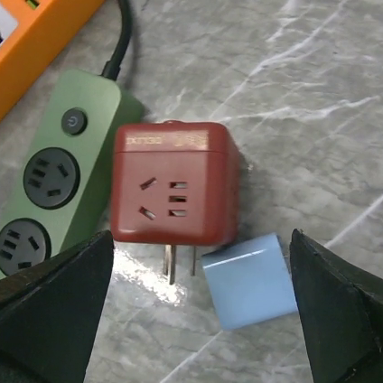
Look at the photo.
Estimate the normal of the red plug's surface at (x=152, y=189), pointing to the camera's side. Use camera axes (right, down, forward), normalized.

x=-0.24, y=-0.10, z=-0.97

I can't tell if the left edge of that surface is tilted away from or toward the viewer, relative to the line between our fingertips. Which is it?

away

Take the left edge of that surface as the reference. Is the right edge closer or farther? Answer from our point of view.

closer

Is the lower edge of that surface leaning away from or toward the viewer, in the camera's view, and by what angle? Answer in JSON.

{"direction": "toward", "degrees": 6}

